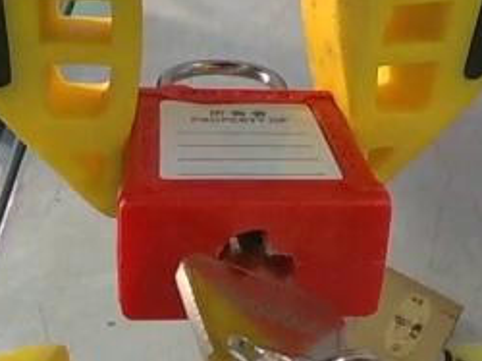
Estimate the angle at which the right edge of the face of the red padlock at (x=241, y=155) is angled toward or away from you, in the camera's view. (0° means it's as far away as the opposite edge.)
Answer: 5 degrees away.
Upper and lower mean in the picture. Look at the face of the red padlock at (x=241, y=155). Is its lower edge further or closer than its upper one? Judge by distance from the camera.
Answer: Closer.
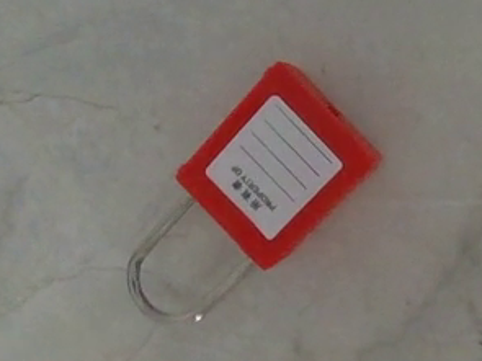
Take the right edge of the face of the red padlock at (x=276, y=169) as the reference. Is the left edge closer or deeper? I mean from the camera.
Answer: Deeper.
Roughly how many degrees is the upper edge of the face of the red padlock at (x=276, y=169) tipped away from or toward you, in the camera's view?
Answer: 4 degrees toward.
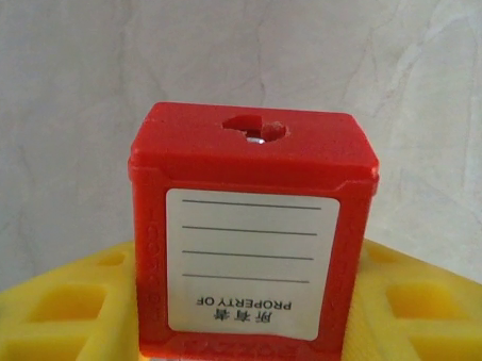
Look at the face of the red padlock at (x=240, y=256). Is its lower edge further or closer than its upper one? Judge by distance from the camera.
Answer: Further.
